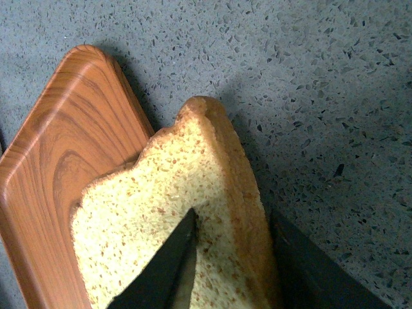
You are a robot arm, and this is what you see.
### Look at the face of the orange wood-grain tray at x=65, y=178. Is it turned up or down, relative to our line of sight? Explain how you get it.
Normal (right, down, forward): (-0.51, 0.12, -0.85)
Result: down

